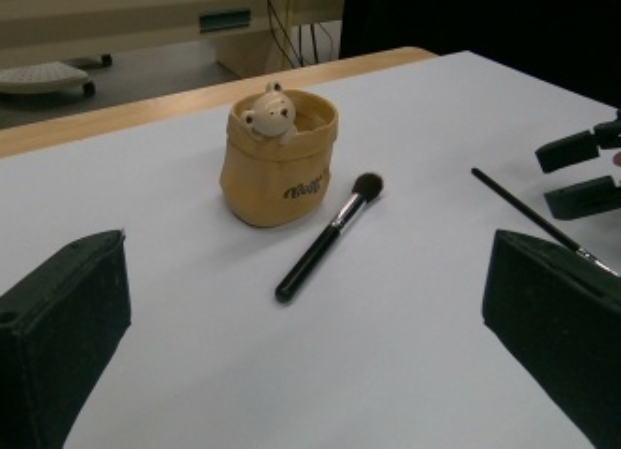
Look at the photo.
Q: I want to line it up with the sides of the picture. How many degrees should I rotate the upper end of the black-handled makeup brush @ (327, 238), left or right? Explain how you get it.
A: Ends: upper (377, 175); lower (278, 300)
Result: turn it left by 38 degrees
